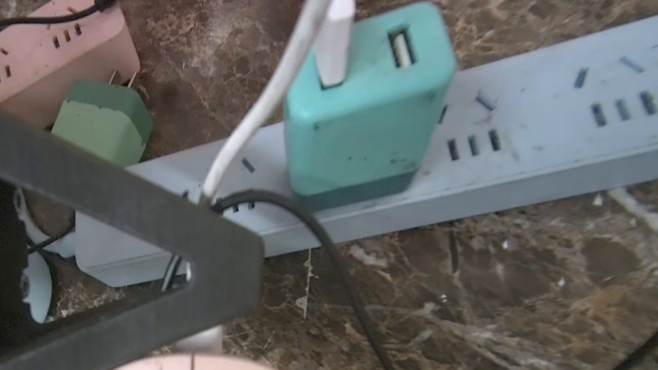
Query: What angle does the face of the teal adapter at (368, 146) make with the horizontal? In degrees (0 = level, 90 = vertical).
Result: 87°
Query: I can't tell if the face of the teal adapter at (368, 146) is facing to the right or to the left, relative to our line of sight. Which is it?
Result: right
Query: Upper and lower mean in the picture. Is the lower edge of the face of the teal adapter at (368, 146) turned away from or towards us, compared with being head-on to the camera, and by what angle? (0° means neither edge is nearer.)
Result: 54° away
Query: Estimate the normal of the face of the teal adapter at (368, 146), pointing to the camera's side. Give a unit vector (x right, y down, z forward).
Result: [0.19, 0.82, -0.54]
